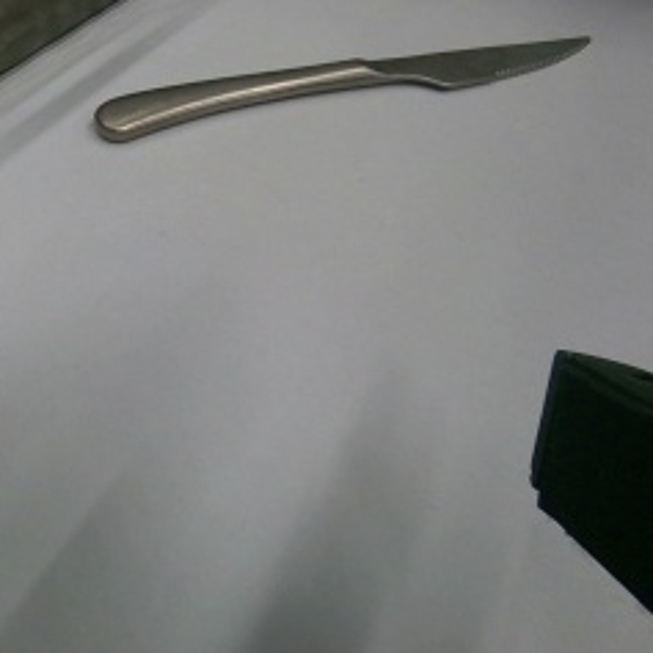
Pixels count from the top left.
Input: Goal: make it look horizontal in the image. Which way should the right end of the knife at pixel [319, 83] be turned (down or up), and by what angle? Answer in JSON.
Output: {"turn": "down", "degrees": 7}
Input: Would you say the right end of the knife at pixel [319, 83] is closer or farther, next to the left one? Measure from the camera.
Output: farther
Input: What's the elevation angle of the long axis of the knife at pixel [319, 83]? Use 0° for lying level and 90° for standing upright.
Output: 0°
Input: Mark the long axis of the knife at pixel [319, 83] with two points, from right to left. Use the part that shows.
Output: [587, 49] and [94, 112]
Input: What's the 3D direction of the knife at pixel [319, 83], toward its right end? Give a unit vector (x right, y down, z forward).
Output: (0.86, -0.22, 0.46)
